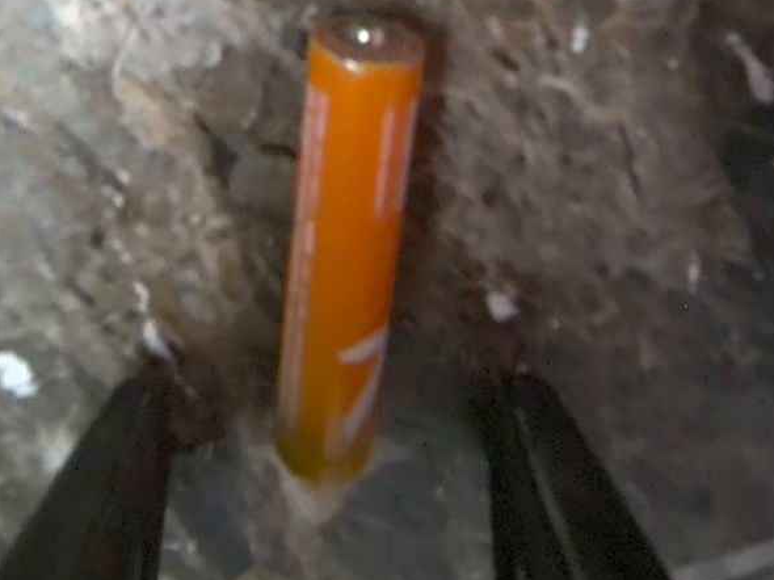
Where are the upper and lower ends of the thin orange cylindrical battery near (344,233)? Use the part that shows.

(367,15) and (317,484)

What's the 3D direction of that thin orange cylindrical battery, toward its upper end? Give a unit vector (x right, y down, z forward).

(0.12, -0.76, -0.64)

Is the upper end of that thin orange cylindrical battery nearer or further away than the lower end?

Nearer

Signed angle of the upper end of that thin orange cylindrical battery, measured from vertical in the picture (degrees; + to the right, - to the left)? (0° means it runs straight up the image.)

6

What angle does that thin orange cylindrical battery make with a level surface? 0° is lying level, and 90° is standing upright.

3°

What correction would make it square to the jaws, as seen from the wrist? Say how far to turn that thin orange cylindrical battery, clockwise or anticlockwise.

Turn it anticlockwise by 5°

